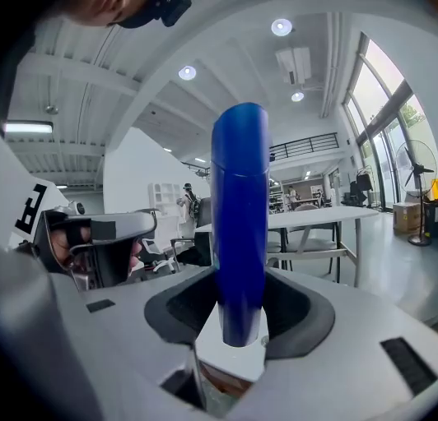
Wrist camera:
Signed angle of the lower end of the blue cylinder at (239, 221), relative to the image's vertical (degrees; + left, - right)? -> -1
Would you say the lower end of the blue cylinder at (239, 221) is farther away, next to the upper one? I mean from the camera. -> Yes
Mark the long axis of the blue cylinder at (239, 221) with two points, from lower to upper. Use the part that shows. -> (242, 346) and (237, 103)
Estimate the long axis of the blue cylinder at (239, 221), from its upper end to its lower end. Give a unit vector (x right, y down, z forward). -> x=0.04, y=0.99, z=0.13
